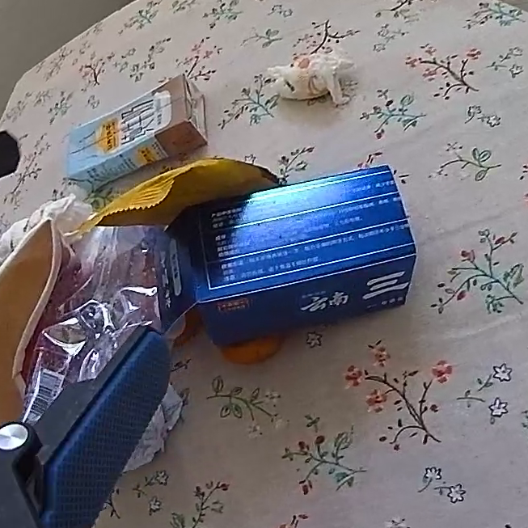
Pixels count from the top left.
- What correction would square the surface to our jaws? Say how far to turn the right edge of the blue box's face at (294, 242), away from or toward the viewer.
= turn it 5 degrees toward the viewer
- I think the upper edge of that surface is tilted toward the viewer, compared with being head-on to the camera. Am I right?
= no
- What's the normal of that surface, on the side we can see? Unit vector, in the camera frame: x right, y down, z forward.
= (-0.10, -0.50, -0.86)
